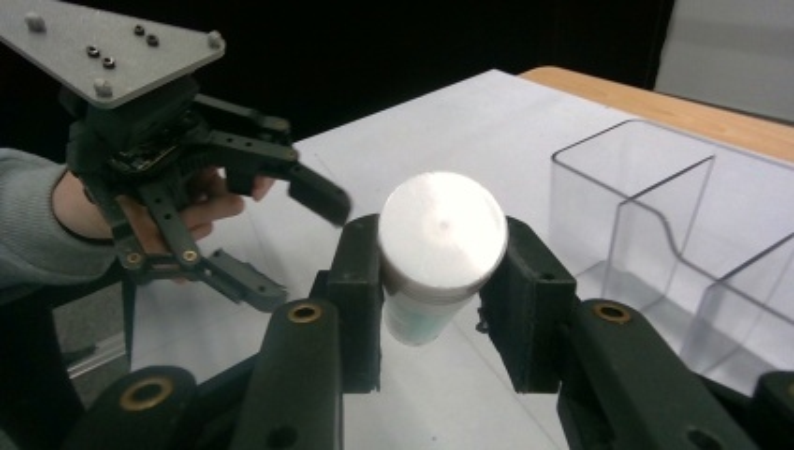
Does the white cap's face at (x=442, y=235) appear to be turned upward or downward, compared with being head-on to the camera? up
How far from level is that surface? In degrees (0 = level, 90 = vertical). 34 degrees
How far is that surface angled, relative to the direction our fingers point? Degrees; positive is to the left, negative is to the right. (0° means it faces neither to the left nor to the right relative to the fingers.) 2
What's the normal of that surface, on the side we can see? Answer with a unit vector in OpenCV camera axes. [-0.02, -0.33, -0.94]
